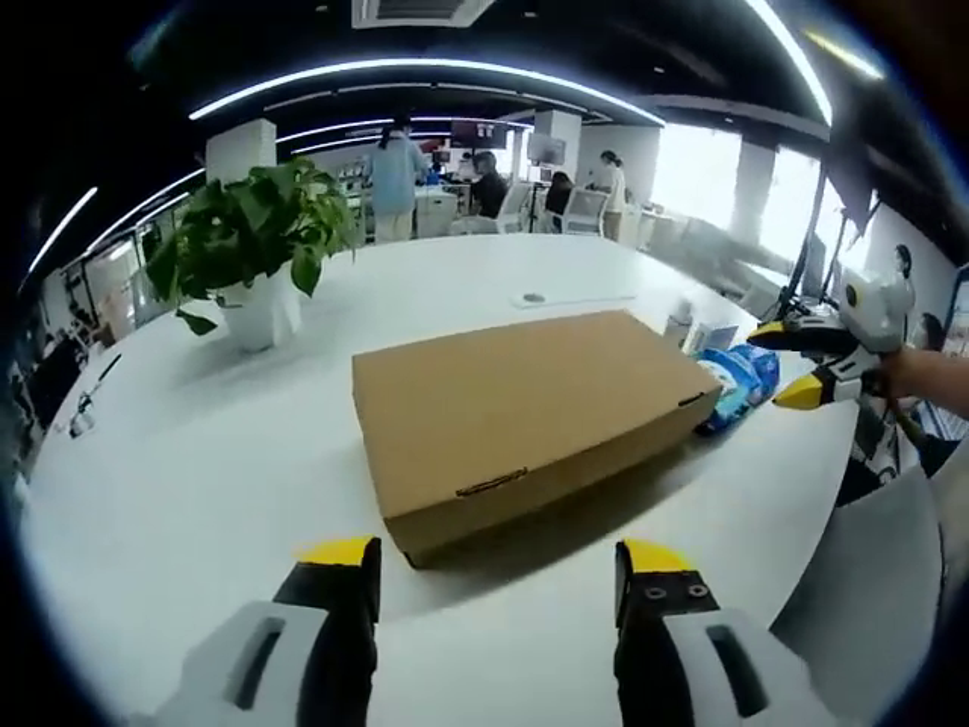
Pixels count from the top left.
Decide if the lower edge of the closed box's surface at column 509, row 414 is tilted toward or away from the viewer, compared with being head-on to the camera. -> toward
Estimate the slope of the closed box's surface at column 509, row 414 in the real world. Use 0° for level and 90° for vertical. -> 1°
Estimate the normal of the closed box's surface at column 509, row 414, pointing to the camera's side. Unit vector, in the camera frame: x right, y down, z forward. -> x=0.02, y=-0.82, z=-0.58
